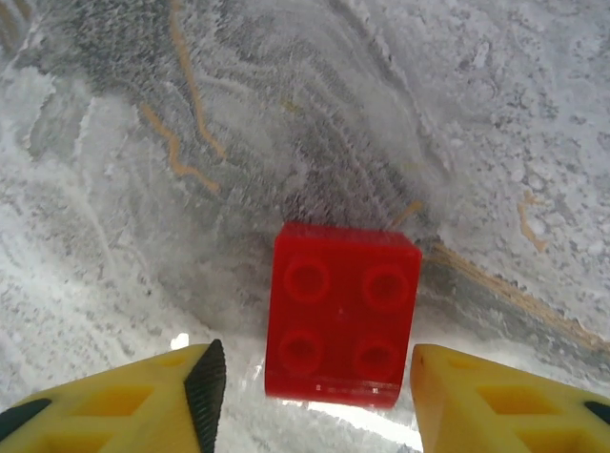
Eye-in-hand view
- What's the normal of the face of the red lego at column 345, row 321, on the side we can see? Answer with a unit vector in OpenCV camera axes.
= (-0.02, 0.15, -0.99)
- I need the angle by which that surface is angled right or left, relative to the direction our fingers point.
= 0°
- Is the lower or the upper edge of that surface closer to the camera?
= the upper edge
